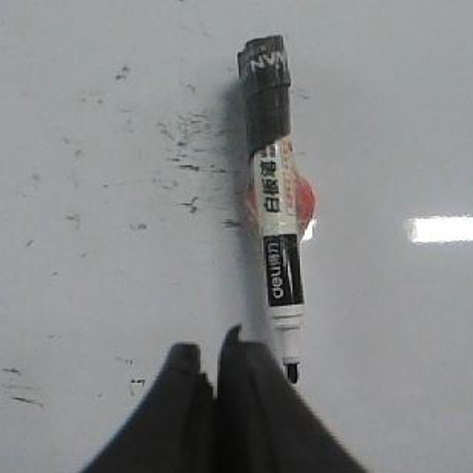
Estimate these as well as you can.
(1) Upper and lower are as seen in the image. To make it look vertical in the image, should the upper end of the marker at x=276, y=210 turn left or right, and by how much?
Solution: turn it 6 degrees right
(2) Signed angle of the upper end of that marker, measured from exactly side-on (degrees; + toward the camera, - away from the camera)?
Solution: -4
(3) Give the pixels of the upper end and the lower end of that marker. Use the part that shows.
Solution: x=259, y=37 and x=294, y=382
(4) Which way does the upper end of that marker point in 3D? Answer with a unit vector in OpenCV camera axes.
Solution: x=-0.10, y=-0.99, z=0.04
